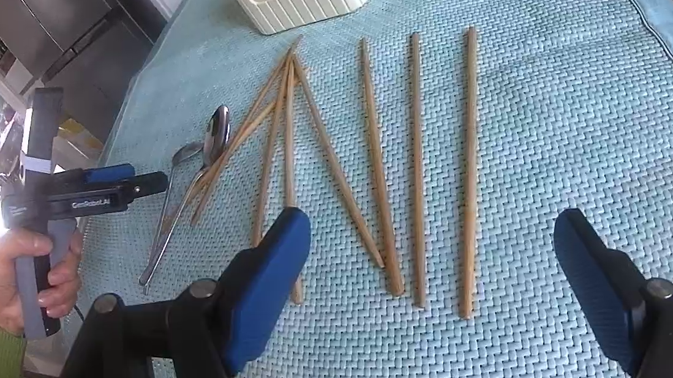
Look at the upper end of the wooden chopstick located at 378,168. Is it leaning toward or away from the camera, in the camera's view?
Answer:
Away.
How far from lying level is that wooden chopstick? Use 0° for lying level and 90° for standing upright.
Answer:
2 deg.
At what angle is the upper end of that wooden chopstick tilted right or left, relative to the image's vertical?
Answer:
8 deg left.
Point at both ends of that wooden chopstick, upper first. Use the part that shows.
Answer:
363,38 and 397,296
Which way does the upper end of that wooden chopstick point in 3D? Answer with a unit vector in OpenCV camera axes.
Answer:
x=-0.05, y=-0.88, z=0.48
